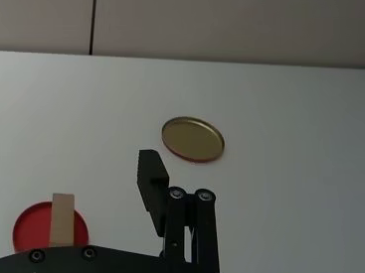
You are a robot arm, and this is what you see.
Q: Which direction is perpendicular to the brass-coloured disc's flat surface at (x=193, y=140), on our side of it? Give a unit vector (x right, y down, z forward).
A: x=0.21, y=-0.68, z=-0.71
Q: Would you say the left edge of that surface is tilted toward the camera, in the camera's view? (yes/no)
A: Yes.
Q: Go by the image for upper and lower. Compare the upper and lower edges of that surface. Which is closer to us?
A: The lower edge.
